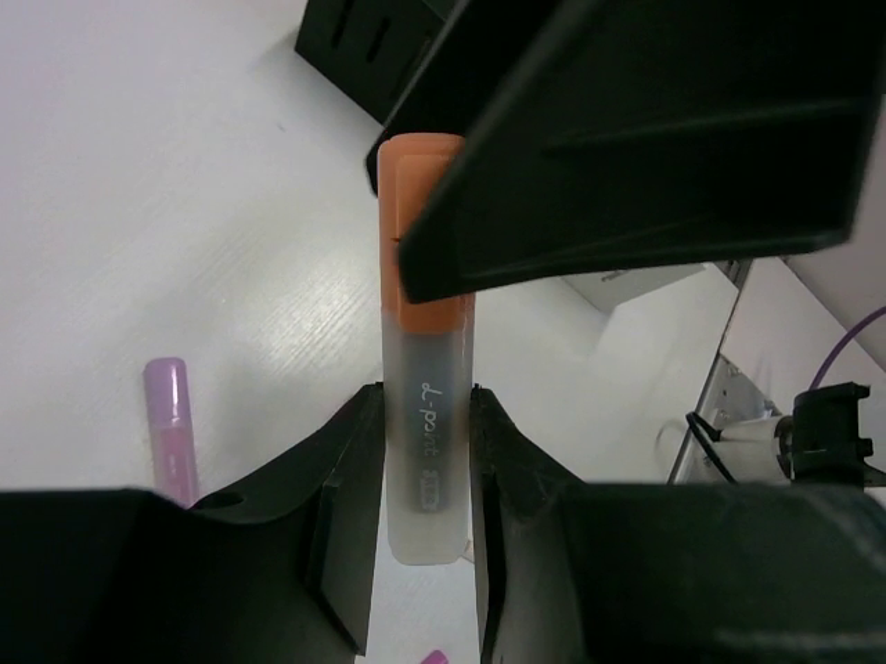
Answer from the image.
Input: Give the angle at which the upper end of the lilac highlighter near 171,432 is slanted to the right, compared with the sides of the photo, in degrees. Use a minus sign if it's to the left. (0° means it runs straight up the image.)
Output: -5
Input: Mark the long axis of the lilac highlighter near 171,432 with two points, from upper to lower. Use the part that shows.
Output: 164,358 and 178,509
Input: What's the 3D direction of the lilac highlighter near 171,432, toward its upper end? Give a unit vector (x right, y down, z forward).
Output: x=-0.14, y=-0.98, z=0.12
